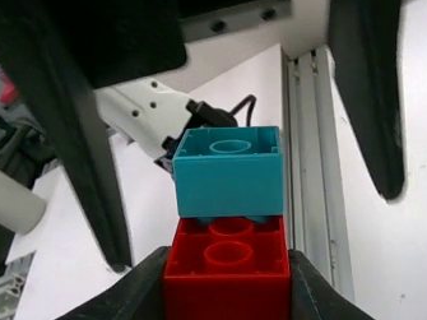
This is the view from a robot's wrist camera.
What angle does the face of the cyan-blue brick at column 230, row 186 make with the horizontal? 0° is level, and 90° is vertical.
67°
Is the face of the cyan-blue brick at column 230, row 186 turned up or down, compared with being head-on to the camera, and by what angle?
22° down
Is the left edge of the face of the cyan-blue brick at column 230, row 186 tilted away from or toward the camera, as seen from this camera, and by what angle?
3° away
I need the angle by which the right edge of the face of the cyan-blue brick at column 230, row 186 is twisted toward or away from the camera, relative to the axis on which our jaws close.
0°
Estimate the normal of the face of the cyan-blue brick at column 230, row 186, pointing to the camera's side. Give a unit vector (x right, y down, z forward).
(-0.08, 0.32, -0.94)
